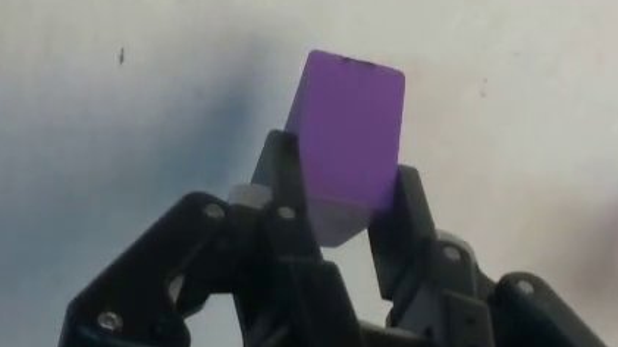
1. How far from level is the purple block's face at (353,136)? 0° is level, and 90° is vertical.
54 degrees.
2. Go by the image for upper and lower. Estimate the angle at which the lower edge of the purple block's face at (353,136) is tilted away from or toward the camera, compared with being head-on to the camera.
Toward by 31 degrees.
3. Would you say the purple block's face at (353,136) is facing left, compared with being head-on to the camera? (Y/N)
N
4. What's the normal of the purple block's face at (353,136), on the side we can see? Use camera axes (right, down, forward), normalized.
(0.20, -0.46, -0.86)
